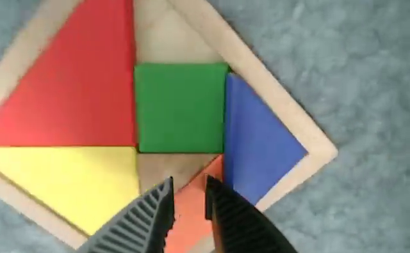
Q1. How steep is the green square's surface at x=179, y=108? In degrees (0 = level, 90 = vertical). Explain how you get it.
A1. Normal (right, down, forward): (0.02, 0.32, -0.95)
Up: (0.01, 0.36, -0.93)
Result: 3 degrees

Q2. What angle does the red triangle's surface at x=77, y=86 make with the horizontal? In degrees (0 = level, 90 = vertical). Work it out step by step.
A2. Normal (right, down, forward): (0.01, 0.34, -0.94)
Up: (0.01, 0.36, -0.93)
Result: 2 degrees

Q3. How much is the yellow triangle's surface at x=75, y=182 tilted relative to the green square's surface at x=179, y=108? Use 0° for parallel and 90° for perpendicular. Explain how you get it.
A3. Normal (right, down, forward): (0.01, 0.35, -0.94)
Other normal: (0.02, 0.32, -0.95)
Result: 2 degrees

